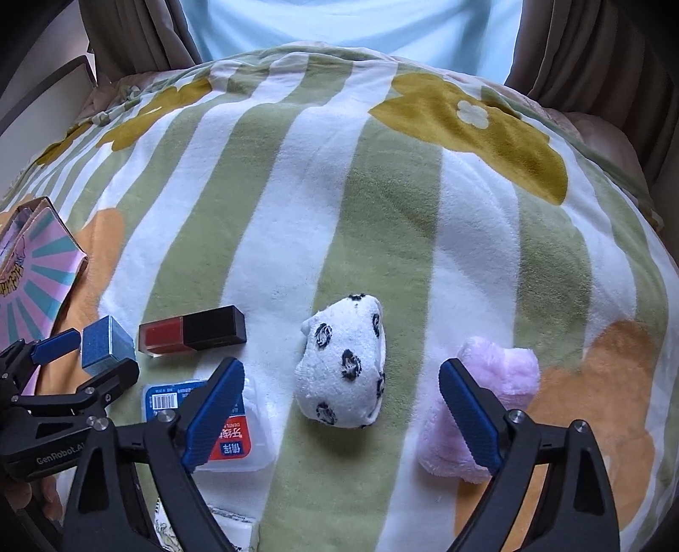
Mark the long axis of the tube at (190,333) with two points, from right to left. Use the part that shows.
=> (245,321) and (137,343)
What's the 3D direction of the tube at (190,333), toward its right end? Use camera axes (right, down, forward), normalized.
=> [0.97, -0.21, 0.09]
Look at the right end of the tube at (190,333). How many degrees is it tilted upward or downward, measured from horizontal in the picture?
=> Up by 11°
